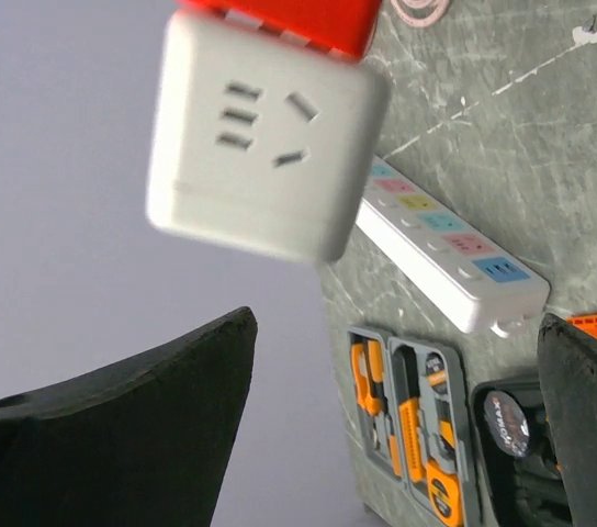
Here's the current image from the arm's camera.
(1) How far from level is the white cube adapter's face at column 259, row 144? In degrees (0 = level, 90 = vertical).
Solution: 67°
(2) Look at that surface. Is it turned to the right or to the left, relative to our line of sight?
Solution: to the left
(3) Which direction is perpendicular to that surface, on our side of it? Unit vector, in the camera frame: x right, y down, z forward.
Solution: (-0.07, 0.34, -0.94)
